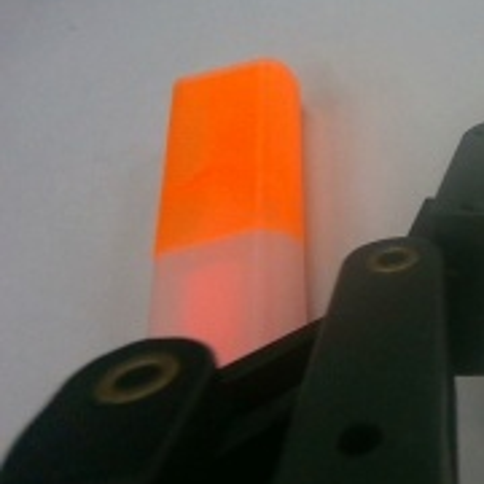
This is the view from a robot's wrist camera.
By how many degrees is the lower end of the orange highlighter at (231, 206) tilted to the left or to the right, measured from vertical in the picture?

to the left by 4°

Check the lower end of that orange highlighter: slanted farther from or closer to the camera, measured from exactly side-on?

closer to the camera

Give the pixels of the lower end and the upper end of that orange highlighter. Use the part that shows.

(220, 362) and (241, 55)

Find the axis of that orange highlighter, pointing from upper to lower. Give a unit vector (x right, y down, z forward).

(-0.02, 0.90, -0.43)

